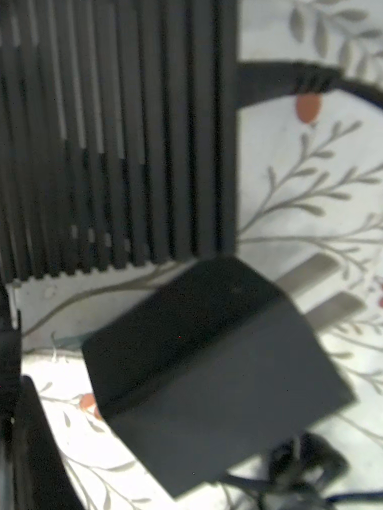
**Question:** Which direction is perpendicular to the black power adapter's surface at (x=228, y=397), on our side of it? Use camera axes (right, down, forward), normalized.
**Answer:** [0.44, 0.40, -0.80]

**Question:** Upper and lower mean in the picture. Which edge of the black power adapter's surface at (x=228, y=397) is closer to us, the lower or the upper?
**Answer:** the upper edge

